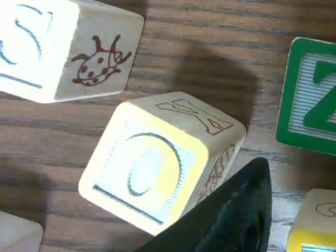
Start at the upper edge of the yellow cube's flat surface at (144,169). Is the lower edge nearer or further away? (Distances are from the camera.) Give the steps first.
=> Normal (right, down, forward): (-0.49, 0.18, -0.85)
Result: Further away.
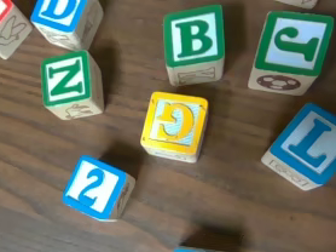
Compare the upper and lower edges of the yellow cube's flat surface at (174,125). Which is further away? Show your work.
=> Normal (right, down, forward): (-0.09, -0.24, -0.97)
Result: The upper edge.
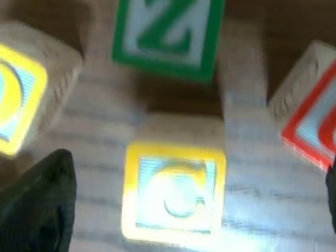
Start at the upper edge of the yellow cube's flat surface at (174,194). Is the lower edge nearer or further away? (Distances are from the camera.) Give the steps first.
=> Normal (right, down, forward): (-0.11, 0.35, -0.93)
Result: Further away.
